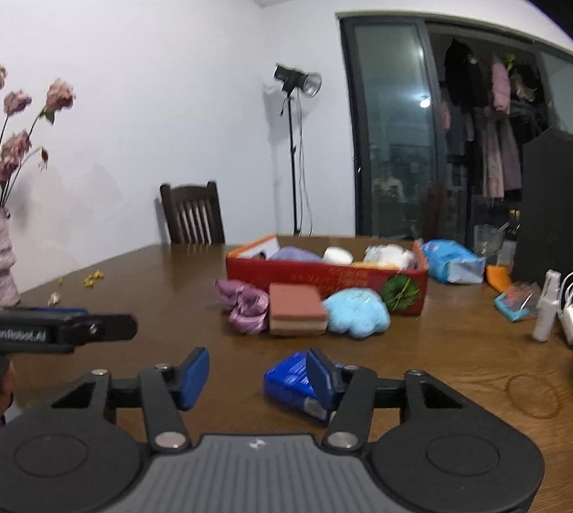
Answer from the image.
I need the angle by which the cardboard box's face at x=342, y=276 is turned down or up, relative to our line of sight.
18 deg down
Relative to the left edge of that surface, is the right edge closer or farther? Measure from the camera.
Closer
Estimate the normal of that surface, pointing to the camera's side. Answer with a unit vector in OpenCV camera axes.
[-0.32, 0.24, -0.92]
